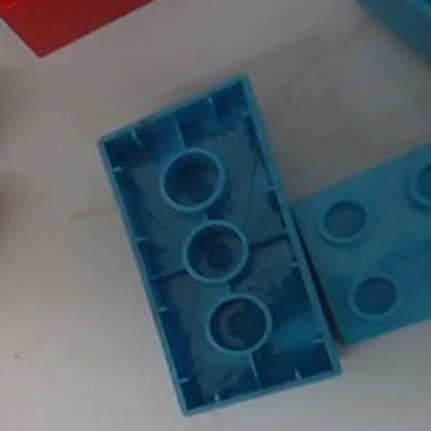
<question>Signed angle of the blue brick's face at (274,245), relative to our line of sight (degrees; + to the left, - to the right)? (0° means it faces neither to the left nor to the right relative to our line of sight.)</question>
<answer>2</answer>
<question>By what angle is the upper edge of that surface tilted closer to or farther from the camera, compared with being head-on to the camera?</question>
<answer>9° farther from the camera</answer>
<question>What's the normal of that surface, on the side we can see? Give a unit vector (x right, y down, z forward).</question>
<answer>[-0.11, -0.20, -0.97]</answer>
